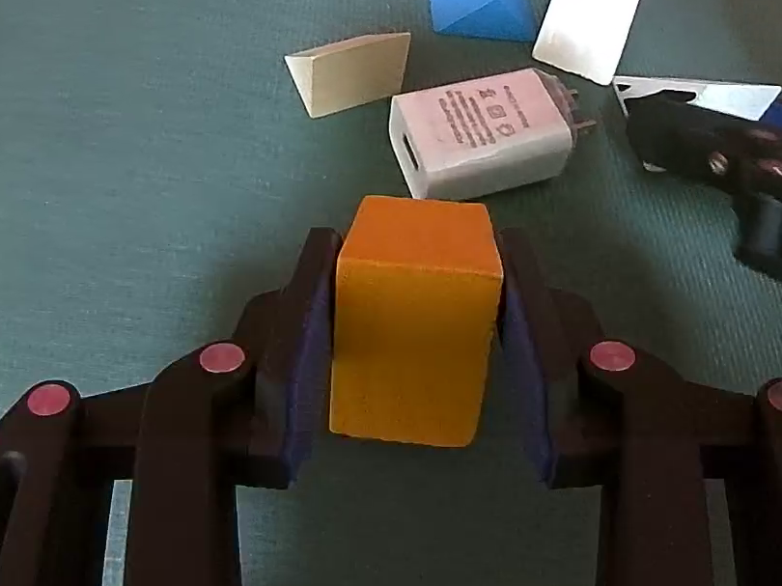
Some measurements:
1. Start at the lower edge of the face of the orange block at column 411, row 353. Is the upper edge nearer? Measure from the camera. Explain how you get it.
Normal (right, down, forward): [-0.12, 0.45, -0.89]
Result: yep
